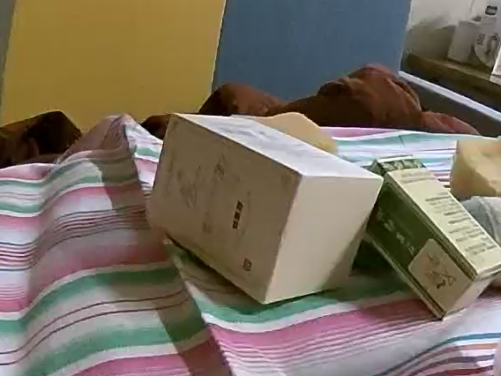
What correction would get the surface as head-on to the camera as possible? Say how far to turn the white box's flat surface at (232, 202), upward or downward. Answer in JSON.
{"turn": "down", "degrees": 1}
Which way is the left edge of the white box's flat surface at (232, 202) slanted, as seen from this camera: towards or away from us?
away
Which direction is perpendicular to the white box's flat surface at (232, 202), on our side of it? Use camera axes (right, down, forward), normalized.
(-0.74, -0.04, -0.67)
